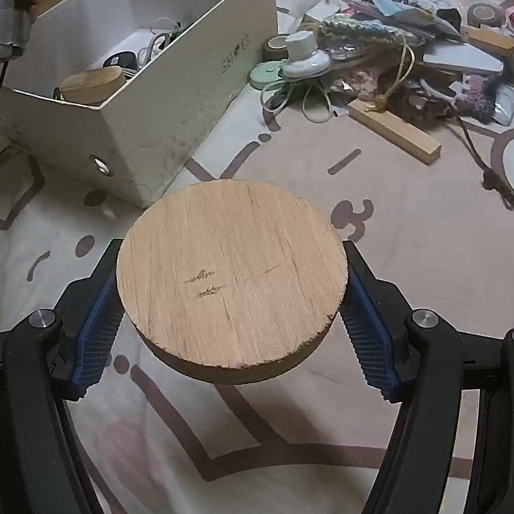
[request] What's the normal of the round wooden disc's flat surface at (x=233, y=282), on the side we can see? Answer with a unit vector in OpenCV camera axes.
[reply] (0.02, -0.52, -0.86)
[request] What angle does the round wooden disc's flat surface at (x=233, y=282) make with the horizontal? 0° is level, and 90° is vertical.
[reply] 12 degrees
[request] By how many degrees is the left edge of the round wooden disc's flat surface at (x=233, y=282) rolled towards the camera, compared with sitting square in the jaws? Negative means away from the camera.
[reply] -2
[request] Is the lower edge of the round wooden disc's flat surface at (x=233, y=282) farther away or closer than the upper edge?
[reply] closer
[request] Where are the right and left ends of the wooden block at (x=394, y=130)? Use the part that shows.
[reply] (x=439, y=155) and (x=348, y=105)
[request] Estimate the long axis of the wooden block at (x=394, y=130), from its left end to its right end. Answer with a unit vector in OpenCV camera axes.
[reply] (0.57, 0.63, -0.53)
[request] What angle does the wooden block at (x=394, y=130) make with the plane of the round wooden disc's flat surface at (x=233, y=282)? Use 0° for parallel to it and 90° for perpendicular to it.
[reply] 8 degrees
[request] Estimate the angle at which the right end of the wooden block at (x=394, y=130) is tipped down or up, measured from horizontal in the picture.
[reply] down by 29 degrees
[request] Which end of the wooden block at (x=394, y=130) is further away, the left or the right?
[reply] left
